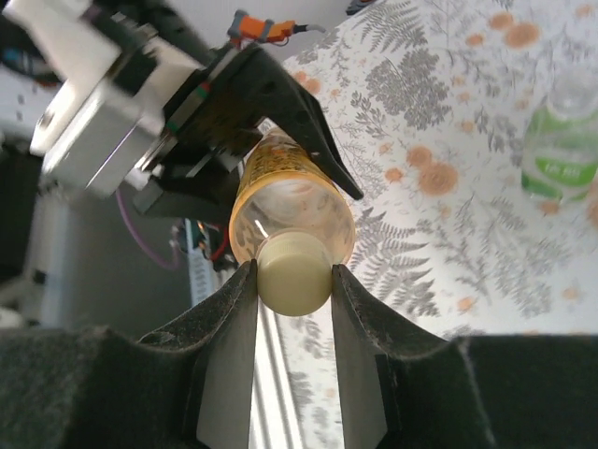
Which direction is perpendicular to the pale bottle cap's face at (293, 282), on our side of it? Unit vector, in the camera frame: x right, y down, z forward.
x=0.04, y=0.34, z=-0.94

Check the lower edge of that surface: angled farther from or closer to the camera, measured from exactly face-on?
farther from the camera

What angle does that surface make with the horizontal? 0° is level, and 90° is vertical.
52°

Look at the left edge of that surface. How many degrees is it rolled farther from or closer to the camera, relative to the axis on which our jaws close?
closer to the camera by 3°

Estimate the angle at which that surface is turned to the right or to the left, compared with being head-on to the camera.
to the right by 2°

